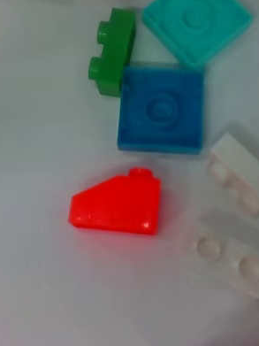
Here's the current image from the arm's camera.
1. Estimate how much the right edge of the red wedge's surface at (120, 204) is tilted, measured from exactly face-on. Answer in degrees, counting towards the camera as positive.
2
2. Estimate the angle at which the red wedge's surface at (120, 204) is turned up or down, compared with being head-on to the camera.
7 degrees up
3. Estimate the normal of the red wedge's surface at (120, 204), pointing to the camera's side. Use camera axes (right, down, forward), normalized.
x=-0.01, y=-0.19, z=-0.98
